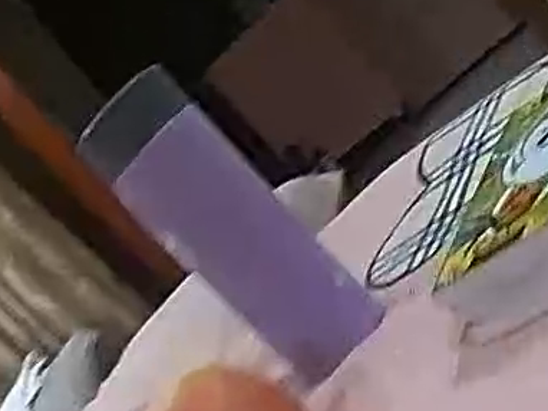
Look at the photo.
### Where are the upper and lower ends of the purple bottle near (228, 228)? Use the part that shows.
(112, 98) and (351, 354)

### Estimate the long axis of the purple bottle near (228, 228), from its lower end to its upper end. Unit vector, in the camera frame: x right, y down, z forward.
[-0.70, -0.72, -0.06]

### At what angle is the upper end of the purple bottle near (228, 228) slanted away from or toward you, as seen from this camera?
2° toward me

